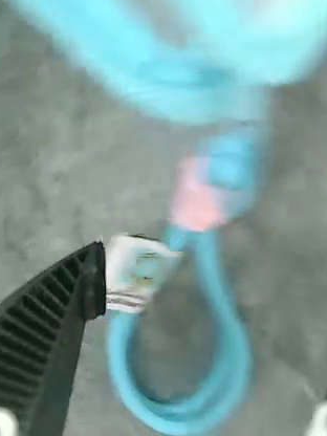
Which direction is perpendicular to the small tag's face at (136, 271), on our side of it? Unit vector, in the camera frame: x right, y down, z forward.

(0.15, 0.08, -0.99)

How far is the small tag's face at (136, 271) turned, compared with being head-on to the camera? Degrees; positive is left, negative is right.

-5

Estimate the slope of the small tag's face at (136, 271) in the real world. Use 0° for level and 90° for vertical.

0 deg

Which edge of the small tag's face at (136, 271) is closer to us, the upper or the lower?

the upper edge

